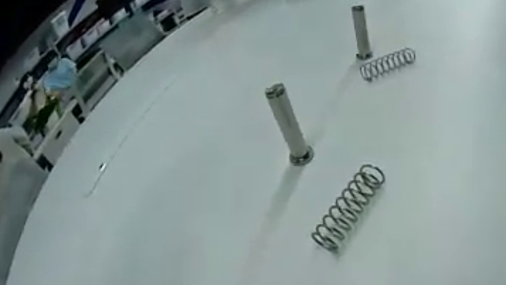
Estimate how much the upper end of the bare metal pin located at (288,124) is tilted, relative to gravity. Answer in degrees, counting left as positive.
0
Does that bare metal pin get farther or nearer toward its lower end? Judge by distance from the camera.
Farther.
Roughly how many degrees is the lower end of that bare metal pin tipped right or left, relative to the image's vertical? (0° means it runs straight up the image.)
23 deg right.
